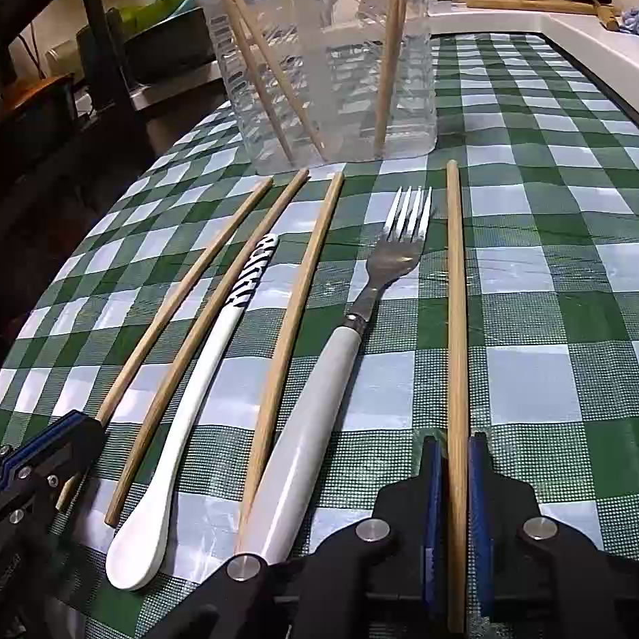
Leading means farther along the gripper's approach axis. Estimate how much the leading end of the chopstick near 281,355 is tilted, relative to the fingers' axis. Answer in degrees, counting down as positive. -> -37
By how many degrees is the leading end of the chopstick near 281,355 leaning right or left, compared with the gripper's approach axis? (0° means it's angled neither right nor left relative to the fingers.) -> 2 deg left
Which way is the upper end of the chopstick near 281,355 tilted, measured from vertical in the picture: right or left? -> right
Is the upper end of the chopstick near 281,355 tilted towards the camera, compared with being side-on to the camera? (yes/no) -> no
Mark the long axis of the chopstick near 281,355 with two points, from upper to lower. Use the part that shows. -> 342,172 and 243,544
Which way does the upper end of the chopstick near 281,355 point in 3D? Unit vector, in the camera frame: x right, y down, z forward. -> [0.18, -0.74, 0.65]
